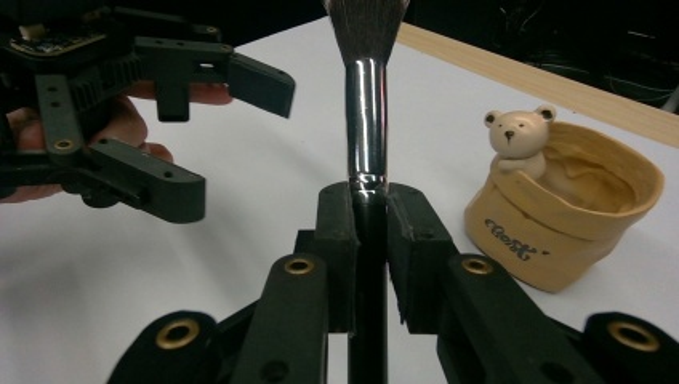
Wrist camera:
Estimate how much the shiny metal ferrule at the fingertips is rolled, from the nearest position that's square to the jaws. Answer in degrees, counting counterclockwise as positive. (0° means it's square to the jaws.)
2
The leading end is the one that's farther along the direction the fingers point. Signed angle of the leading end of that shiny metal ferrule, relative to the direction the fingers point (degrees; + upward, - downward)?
68
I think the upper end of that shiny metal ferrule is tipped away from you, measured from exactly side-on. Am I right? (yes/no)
Yes
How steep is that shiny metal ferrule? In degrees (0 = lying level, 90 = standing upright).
40°
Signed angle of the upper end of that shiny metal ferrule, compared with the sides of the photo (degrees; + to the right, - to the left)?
-2
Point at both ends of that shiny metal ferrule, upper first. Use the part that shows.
x=363, y=58 and x=369, y=202
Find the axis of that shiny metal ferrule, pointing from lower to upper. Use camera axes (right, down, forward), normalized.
(-0.03, -1.00, 0.08)
